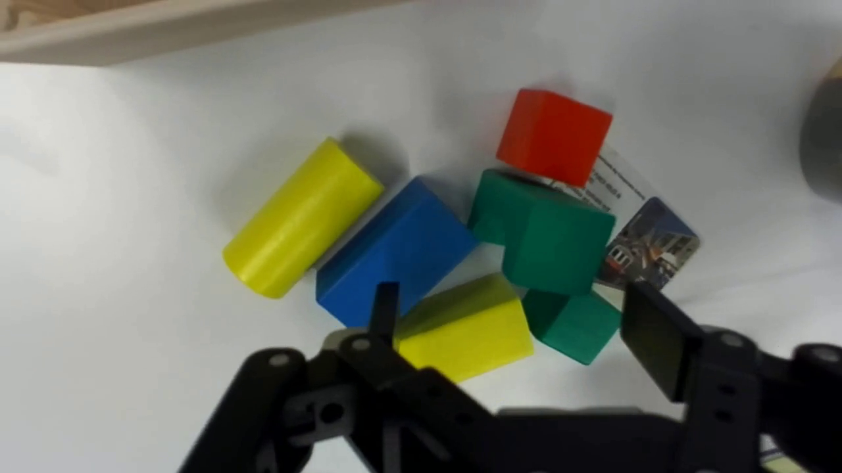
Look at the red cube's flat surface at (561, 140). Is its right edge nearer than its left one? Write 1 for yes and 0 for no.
0
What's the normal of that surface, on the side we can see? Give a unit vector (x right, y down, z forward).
x=0.17, y=0.31, z=-0.94
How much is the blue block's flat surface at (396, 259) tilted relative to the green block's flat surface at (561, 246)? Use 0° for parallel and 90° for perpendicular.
1°.
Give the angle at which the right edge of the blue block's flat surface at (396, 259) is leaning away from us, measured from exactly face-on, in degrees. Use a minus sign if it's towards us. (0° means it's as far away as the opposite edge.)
5
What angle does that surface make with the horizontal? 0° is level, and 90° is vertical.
3°.
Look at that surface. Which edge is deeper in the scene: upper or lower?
The lower edge.
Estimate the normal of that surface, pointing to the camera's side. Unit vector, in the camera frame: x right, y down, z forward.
x=0.13, y=0.28, z=-0.95
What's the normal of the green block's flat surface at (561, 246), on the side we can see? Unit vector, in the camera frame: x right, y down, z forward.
x=0.13, y=0.27, z=-0.95
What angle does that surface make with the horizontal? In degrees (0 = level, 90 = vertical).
3°.
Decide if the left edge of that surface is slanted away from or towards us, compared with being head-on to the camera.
Towards us.
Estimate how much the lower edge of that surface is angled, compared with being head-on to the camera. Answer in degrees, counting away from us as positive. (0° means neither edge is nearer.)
18
